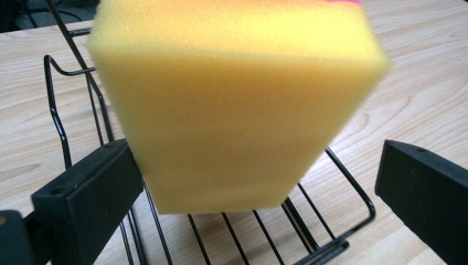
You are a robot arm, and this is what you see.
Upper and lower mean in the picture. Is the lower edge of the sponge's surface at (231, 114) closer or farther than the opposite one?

Farther.

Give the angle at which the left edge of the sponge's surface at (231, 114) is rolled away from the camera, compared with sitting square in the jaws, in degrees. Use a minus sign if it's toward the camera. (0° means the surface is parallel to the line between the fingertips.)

-1

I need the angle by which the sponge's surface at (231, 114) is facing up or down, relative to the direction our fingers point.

Down by 37°.

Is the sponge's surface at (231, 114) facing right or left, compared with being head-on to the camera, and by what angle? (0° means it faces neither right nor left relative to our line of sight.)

0°.

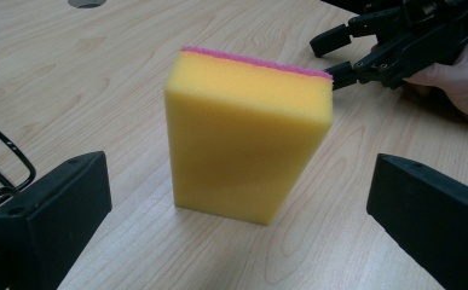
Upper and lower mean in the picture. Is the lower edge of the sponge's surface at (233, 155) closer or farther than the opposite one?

Farther.

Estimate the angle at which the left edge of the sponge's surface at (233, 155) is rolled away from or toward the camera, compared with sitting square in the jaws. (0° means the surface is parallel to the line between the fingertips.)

Away by 11°.

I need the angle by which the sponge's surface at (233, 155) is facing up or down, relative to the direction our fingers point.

Down by 34°.

